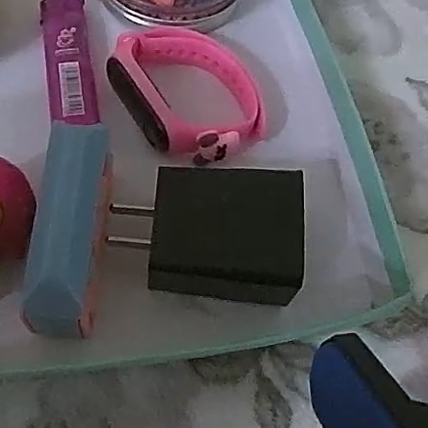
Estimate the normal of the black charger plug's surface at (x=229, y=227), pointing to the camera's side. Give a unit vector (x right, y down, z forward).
[0.08, -0.40, -0.91]
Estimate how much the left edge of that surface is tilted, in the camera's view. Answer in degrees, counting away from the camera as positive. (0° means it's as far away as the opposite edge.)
-6
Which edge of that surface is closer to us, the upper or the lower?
Lower
